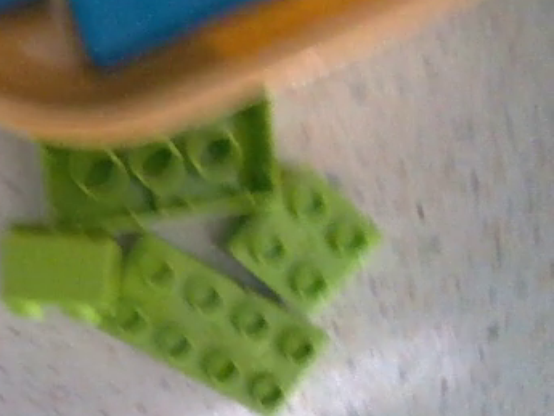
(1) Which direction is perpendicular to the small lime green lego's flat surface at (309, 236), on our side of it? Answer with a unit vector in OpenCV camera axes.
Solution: (0.30, 0.08, -0.95)
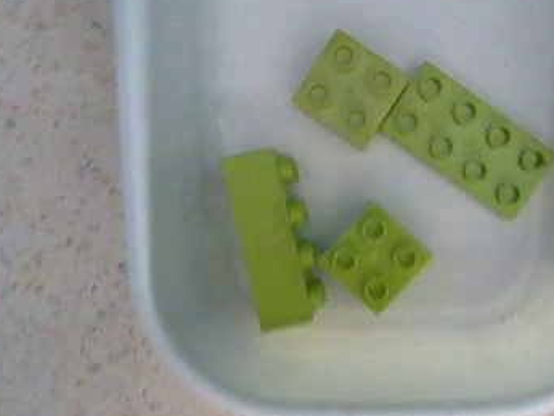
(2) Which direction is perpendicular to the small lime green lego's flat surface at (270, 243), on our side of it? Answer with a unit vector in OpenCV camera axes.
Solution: (-0.16, 0.03, -0.99)
